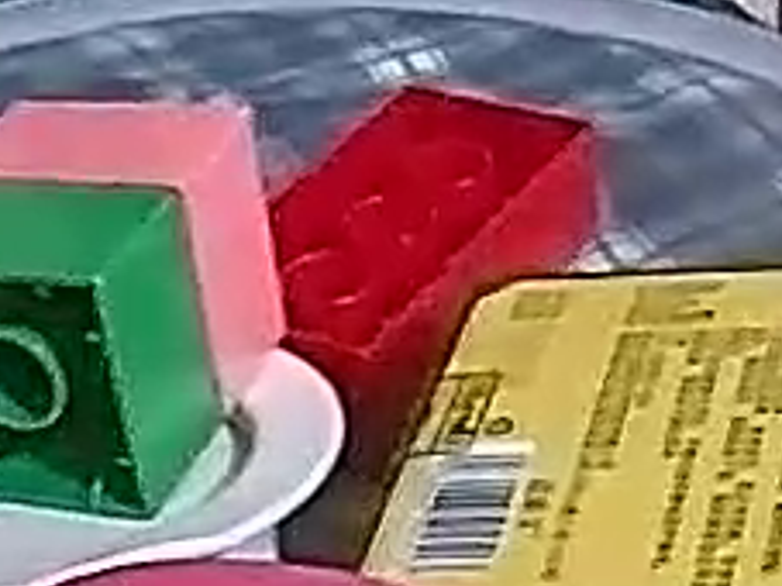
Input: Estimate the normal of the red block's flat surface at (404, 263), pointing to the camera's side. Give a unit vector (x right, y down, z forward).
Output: [-0.03, -0.80, -0.59]
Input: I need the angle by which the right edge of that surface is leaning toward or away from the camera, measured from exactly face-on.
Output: Toward the camera by 3°
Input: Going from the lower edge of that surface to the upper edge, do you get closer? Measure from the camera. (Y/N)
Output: N
